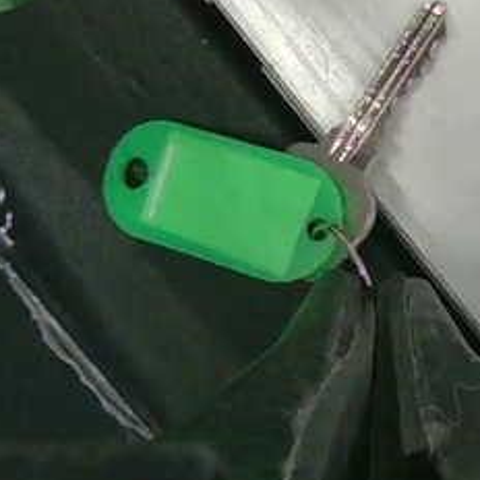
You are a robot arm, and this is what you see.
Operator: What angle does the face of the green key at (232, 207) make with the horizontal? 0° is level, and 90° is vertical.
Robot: 9 degrees.
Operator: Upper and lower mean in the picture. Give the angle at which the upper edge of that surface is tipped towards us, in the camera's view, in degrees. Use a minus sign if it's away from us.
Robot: 4
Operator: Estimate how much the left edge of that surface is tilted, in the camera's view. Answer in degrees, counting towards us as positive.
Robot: -16
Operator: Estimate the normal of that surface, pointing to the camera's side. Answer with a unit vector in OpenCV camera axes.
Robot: [-0.26, 0.11, -0.96]
